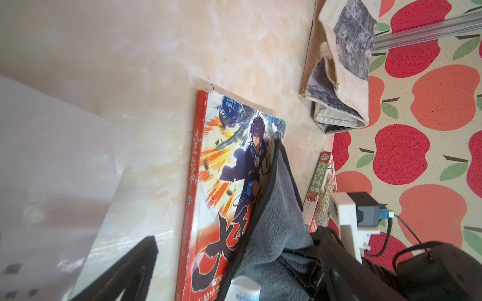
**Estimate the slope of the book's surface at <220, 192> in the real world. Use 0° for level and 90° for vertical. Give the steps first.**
Normal (right, down, forward): [0.73, 0.09, -0.68]
Up: [0.77, 0.11, -0.63]
Result: 3°

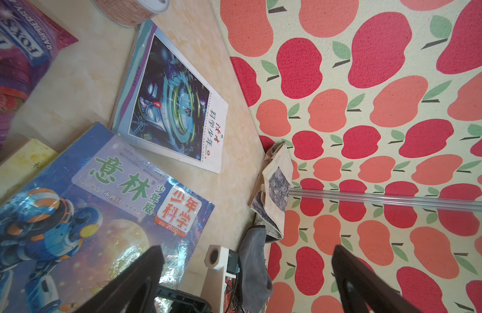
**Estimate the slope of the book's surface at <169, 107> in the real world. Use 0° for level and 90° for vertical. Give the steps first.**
Normal (right, down, forward): [0.90, -0.02, -0.44]
Up: [0.90, 0.00, -0.44]
Result: 1°

